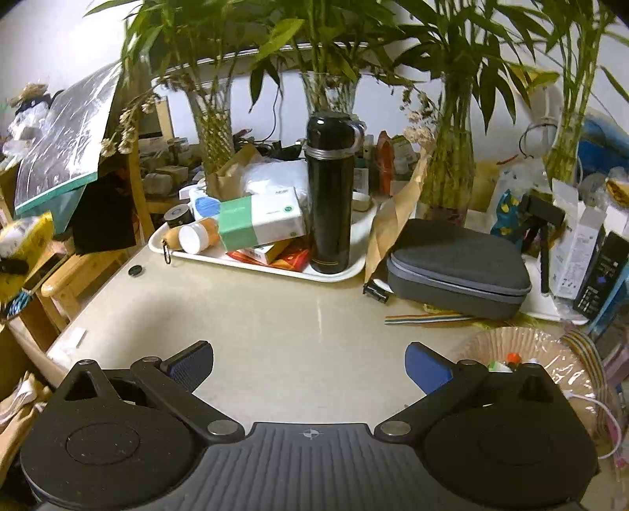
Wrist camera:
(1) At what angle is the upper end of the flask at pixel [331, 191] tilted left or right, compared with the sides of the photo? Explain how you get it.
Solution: Ends: upper [333, 109]; lower [328, 274]
Result: 2 degrees right.
